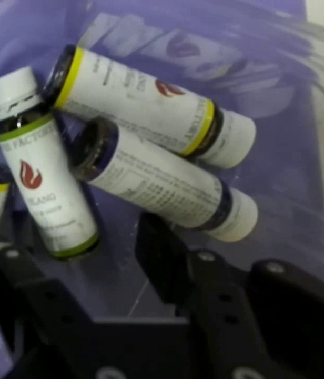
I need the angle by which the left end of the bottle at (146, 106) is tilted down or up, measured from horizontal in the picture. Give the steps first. Ends: left (53, 66); right (250, 150)
Result: Up by 23°.
